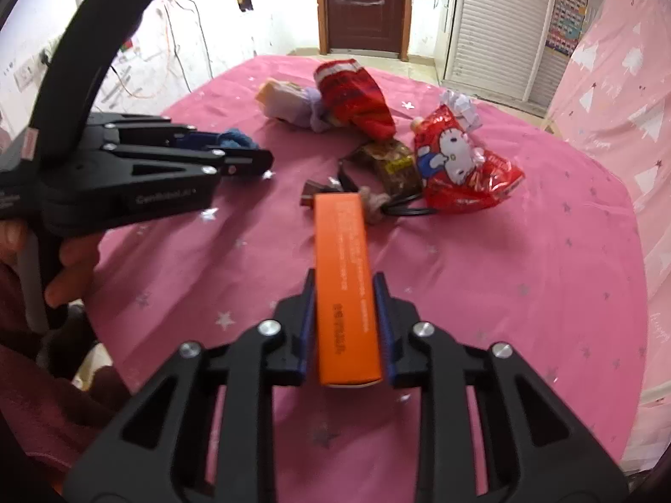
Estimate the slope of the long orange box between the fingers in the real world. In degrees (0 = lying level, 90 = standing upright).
2 degrees.

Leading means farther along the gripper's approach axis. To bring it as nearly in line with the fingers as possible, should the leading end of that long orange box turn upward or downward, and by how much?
Turn it down by 40 degrees.

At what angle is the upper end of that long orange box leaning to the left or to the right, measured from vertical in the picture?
Left by 5 degrees.

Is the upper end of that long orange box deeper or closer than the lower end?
Deeper.

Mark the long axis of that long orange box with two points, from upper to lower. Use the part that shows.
[337, 192] and [354, 386]

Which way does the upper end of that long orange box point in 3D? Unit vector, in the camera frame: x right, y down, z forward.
(-0.06, -0.88, 0.47)

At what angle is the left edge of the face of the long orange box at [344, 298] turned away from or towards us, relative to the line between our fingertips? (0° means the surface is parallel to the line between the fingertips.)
Away by 1 degree.

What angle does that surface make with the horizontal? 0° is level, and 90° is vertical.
2 degrees.

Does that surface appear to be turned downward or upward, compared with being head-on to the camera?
Up.

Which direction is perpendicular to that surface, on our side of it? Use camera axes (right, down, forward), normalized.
(-0.04, -0.47, -0.88)

